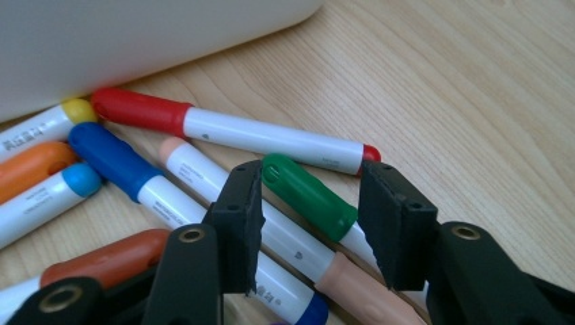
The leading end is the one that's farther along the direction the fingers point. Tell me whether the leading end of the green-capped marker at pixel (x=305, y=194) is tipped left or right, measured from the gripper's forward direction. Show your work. Ends: left (x=264, y=157); right (x=347, y=231)
Axis, right to left (right, down, forward): (-0.73, -0.64, 0.23)
Fingers: (-0.01, -0.31, 0.95)
Result: left
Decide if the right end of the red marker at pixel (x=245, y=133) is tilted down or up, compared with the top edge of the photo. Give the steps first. Ends: right (x=379, y=162); left (x=91, y=99)
Result: down
